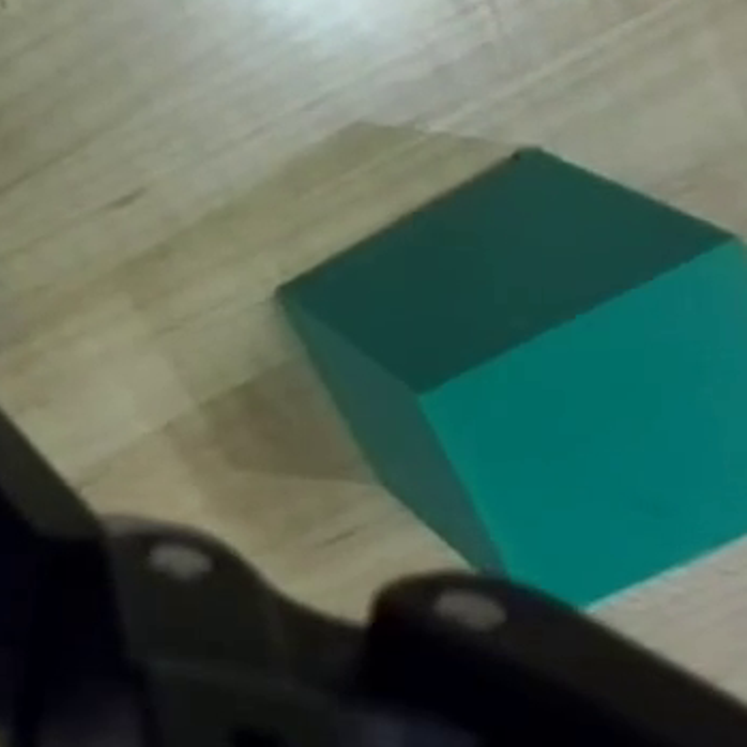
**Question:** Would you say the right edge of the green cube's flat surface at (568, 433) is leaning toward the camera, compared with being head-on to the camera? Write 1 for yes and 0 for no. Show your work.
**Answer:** Normal (right, down, forward): x=0.42, y=0.34, z=-0.84
Result: 0

